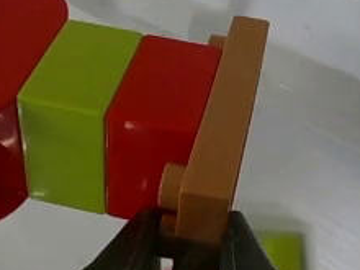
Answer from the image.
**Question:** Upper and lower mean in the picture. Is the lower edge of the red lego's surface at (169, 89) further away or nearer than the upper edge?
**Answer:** Nearer.

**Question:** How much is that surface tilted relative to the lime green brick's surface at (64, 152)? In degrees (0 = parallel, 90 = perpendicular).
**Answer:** 87°.

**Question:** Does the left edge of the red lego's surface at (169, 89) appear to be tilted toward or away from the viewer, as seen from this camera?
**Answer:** Toward.

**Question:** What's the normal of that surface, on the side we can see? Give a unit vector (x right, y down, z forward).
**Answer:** [0.10, -0.73, -0.67]

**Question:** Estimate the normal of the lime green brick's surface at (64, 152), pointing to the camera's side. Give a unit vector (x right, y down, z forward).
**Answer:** [-0.20, 0.61, -0.77]

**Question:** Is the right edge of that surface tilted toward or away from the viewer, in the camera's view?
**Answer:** Toward.

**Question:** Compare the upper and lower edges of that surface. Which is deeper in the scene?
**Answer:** Lower.

